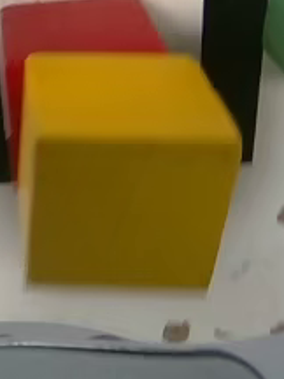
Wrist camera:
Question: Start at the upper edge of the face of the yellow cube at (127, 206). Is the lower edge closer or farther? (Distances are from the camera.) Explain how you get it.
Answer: Normal (right, down, forward): [0.18, 0.55, -0.81]
Result: farther

